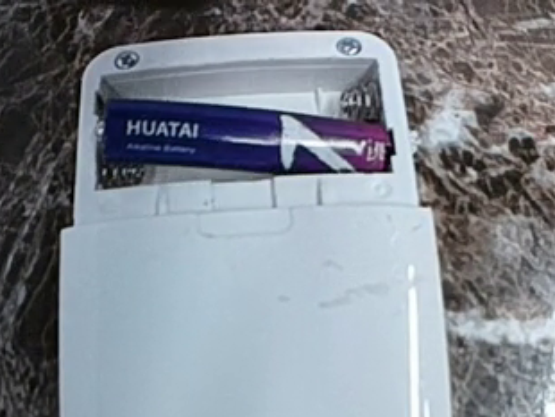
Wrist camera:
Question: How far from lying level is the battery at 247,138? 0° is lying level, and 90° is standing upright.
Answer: 4°

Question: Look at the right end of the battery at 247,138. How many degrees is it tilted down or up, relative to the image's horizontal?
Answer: down by 5°

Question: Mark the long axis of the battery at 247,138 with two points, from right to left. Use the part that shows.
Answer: 392,157 and 101,131

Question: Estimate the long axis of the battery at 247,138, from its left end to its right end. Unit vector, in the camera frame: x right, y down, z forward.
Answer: (0.99, 0.11, 0.02)

